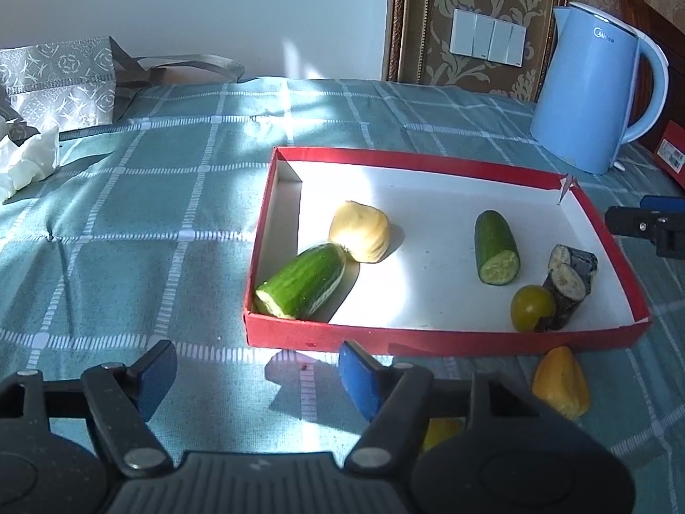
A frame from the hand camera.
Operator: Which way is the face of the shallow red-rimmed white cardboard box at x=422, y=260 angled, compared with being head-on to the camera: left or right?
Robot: Right.
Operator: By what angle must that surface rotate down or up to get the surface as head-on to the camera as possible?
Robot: Turn it 46 deg down.
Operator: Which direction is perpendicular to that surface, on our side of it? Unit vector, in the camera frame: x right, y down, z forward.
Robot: (0.12, -0.70, -0.71)
